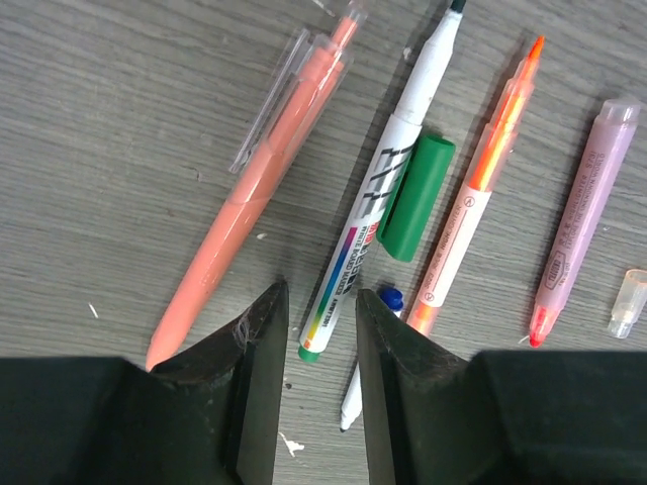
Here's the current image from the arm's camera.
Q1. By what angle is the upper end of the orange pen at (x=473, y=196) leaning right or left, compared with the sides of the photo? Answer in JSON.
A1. {"direction": "right", "degrees": 23}

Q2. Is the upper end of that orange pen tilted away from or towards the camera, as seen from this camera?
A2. Towards

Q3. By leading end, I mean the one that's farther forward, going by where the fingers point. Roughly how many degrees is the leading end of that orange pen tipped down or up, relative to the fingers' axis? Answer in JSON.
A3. {"direction": "up", "degrees": 69}

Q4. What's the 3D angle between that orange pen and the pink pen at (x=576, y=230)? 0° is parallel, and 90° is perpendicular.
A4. 14 deg

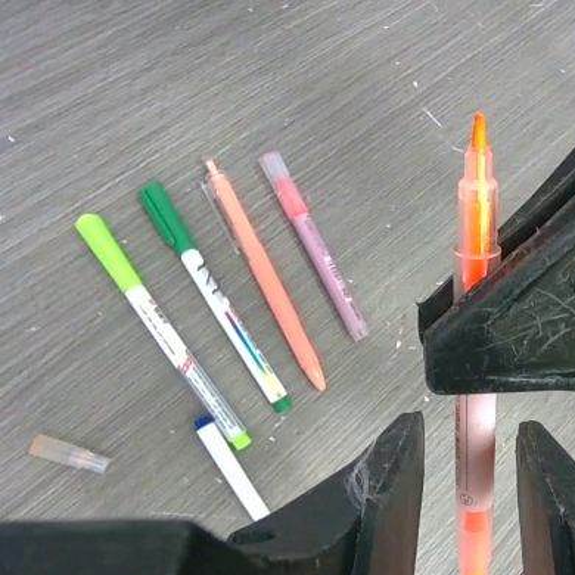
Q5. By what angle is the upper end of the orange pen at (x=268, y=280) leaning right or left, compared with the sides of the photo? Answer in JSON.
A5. {"direction": "left", "degrees": 27}

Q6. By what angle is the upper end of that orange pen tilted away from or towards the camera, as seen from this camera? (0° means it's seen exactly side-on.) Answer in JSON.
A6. {"direction": "away", "degrees": 11}

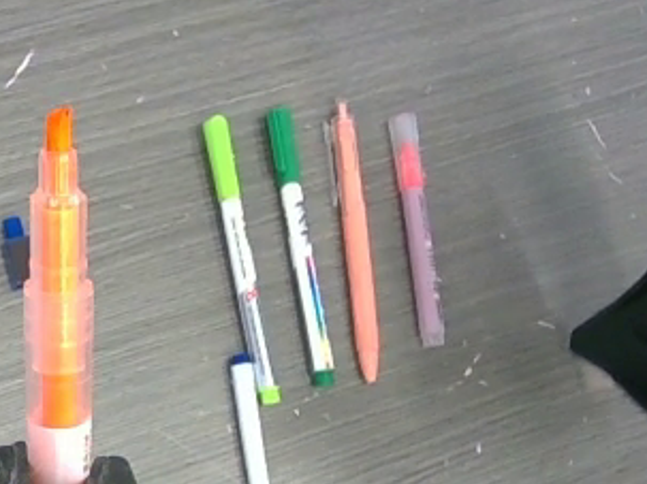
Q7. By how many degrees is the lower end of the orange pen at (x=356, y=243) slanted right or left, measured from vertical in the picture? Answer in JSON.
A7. {"direction": "right", "degrees": 7}

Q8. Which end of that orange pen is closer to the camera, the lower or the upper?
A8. Lower

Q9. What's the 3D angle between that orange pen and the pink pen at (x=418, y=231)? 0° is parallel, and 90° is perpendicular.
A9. 1 deg

